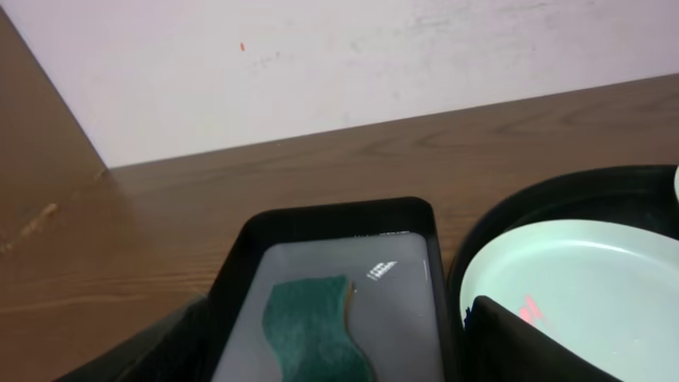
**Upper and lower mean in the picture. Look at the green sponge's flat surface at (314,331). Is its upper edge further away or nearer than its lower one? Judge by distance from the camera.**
further away

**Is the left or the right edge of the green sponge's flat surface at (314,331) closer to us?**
the right edge

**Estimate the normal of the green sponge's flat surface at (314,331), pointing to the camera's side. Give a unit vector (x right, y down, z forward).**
x=-0.12, y=-0.82, z=-0.56

